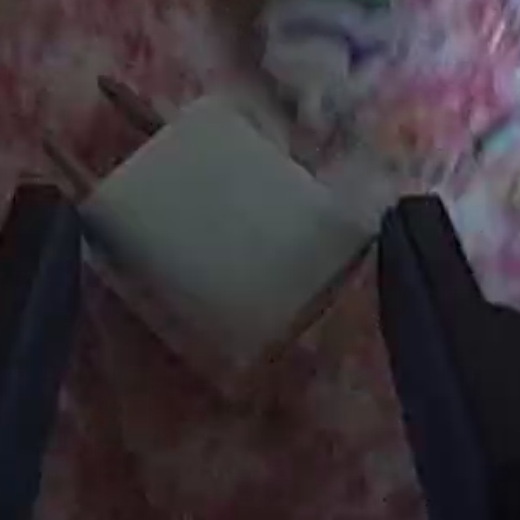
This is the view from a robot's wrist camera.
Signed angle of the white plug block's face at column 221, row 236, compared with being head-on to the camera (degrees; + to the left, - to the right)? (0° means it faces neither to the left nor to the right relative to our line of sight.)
-6

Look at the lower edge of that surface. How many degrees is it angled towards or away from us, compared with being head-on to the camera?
towards by 11°

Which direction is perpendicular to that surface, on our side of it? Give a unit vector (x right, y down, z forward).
x=0.14, y=-0.17, z=-0.98

